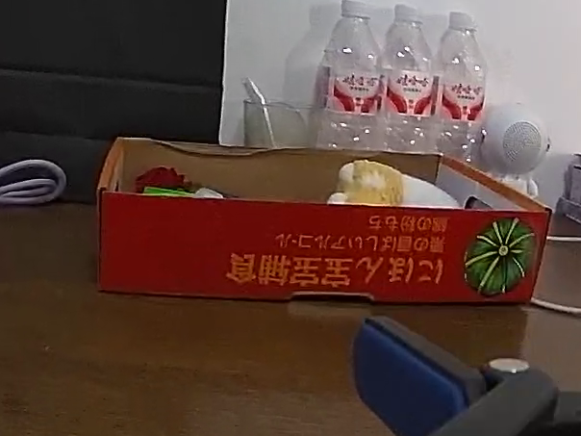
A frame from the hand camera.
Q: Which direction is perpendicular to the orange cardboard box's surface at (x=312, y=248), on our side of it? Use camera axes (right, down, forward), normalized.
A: (0.16, 0.29, -0.94)
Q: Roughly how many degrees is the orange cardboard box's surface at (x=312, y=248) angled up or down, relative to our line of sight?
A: 20 degrees down
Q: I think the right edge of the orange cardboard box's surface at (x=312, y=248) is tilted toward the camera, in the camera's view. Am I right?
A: Nope
